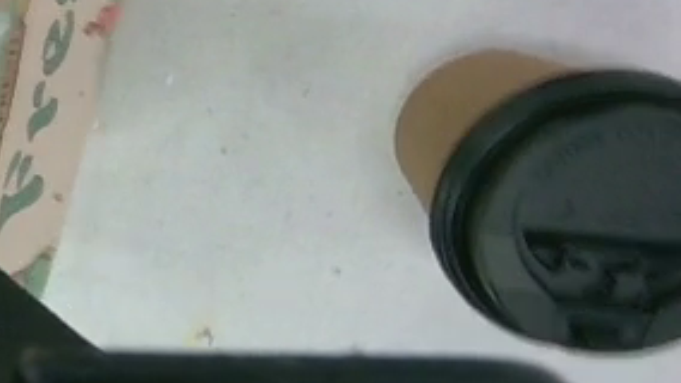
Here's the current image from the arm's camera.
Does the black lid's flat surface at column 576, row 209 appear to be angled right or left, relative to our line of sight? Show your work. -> Normal (right, down, forward): x=0.26, y=0.37, z=-0.89
Result: right
